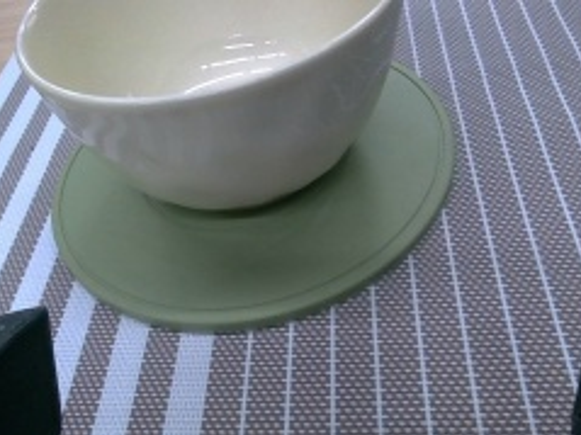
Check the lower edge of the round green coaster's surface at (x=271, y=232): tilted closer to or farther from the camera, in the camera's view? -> Closer
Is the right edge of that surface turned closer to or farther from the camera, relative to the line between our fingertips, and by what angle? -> Closer by 11°
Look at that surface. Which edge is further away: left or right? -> Left
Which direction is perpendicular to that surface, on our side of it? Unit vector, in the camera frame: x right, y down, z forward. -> x=-0.15, y=-0.68, z=-0.72
